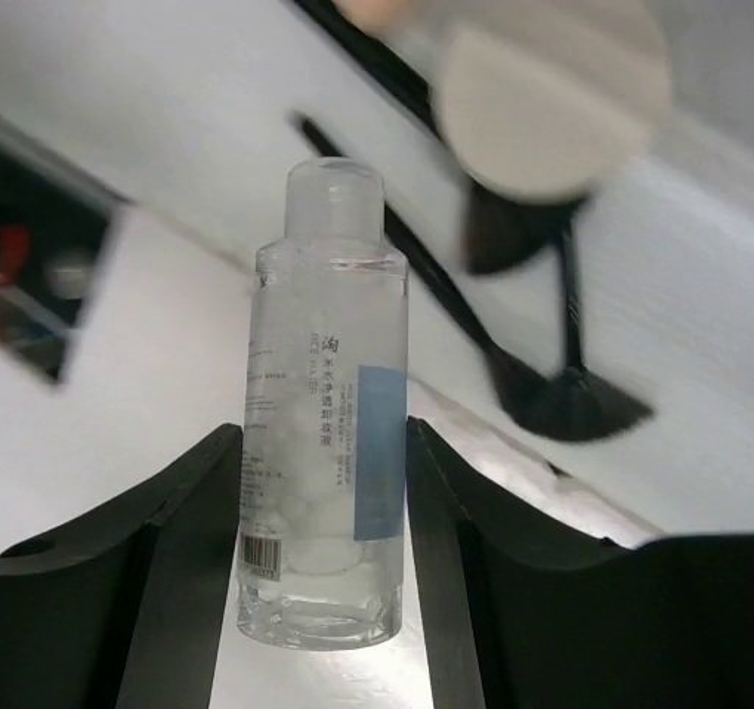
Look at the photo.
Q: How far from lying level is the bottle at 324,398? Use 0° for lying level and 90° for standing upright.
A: 18 degrees
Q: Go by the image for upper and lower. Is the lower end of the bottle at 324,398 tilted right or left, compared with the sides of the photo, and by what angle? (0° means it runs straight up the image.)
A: 2 degrees left
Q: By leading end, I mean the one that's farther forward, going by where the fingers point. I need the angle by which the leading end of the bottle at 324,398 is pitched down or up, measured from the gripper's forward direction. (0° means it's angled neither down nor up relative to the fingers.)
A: 31 degrees up
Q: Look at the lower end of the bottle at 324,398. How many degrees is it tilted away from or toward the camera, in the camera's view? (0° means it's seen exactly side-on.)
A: 6 degrees toward the camera
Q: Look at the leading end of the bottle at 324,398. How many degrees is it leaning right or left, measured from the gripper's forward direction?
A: 2 degrees right
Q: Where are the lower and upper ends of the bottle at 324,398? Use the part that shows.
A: 317,649 and 331,159
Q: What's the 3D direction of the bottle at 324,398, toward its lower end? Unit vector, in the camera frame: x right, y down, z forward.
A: [-0.01, 0.99, -0.16]
